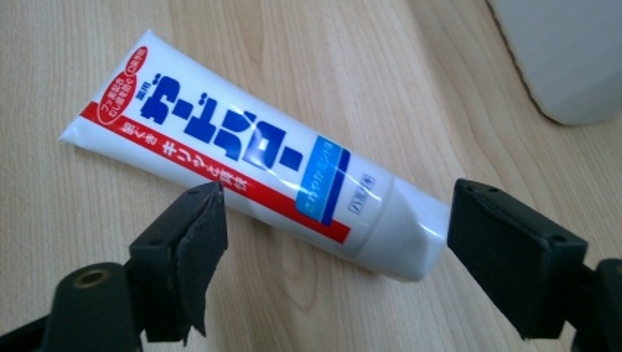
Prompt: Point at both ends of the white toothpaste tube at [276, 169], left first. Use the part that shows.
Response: [93, 74] and [439, 254]

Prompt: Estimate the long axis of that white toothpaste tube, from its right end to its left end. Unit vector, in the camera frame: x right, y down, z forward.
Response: [-0.89, -0.46, -0.04]

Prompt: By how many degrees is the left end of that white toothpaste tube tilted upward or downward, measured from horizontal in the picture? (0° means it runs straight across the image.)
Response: 27° up

